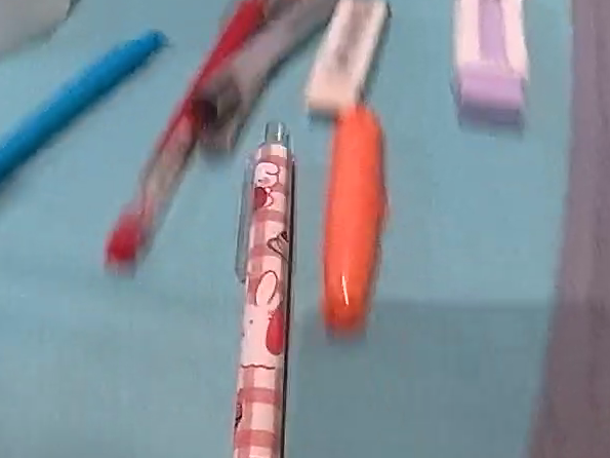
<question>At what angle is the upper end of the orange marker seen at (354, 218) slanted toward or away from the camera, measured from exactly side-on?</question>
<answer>Away by 32°.</answer>
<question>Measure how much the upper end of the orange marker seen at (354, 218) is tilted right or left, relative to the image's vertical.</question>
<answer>Right by 4°.</answer>
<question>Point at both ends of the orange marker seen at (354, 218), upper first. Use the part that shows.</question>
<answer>(362, 104) and (344, 332)</answer>
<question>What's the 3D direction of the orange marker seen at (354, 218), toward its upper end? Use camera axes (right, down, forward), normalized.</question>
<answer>(0.11, -0.86, 0.50)</answer>
